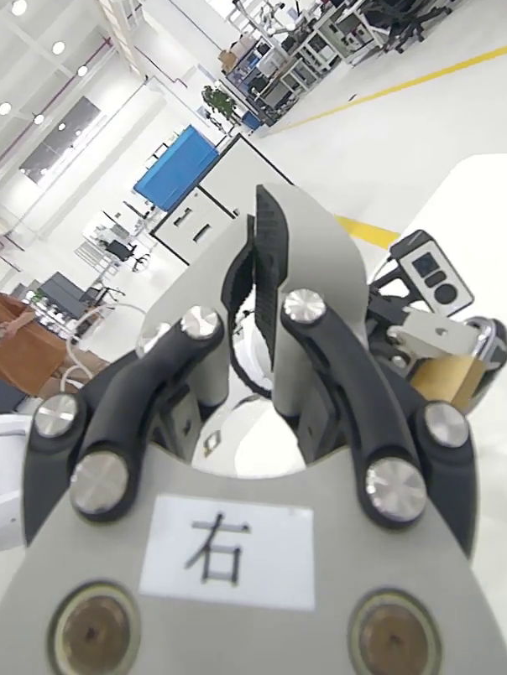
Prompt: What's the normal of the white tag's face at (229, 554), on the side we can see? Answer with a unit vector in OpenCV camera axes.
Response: [0.05, -0.52, -0.86]

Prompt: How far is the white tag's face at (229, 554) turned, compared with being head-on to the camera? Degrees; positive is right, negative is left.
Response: 0

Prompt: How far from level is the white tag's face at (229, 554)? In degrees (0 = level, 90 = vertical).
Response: 54°

